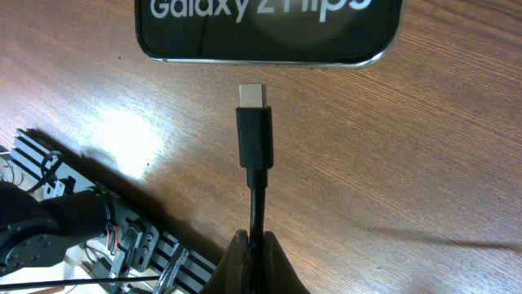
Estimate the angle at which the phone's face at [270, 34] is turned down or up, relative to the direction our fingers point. 13° up
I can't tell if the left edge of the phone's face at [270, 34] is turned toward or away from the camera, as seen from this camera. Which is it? away from the camera
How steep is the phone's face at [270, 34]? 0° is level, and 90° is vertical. 8°
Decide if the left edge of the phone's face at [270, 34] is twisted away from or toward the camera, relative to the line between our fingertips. away from the camera
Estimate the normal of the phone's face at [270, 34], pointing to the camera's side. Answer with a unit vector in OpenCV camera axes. (-0.34, 0.18, -0.92)
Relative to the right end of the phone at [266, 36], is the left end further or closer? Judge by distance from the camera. further
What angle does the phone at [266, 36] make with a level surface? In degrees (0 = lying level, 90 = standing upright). 1°
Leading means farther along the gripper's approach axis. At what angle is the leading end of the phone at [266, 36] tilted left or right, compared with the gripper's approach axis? 69° left
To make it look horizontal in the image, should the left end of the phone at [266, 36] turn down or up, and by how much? turn it 2° down
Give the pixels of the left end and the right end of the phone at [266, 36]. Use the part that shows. [136, 32] and [397, 41]
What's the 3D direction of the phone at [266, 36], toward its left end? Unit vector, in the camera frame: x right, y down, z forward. (-0.94, -0.17, 0.31)
